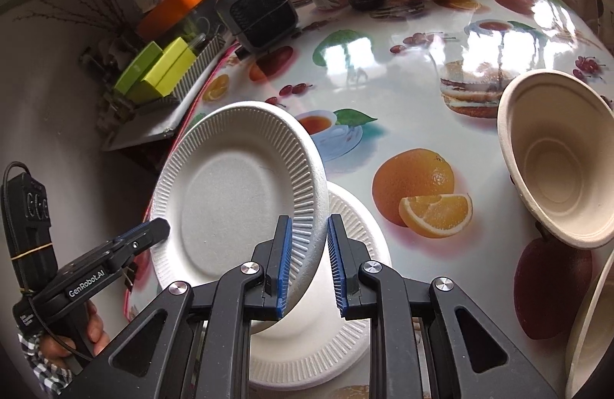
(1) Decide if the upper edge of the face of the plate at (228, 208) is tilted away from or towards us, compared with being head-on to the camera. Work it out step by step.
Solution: Normal (right, down, forward): (-0.44, -0.21, -0.88)
Result: away from us
